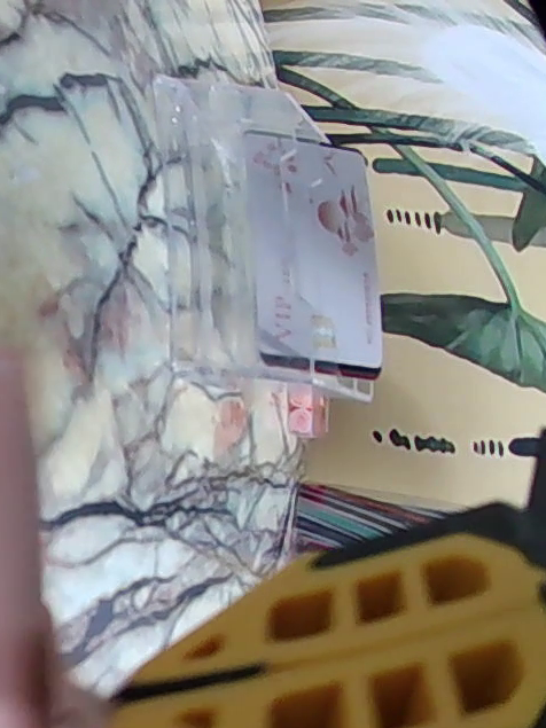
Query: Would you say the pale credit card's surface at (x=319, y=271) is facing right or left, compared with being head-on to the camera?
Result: right
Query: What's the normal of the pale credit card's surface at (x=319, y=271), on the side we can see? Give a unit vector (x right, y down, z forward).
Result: (0.25, -0.04, -0.97)
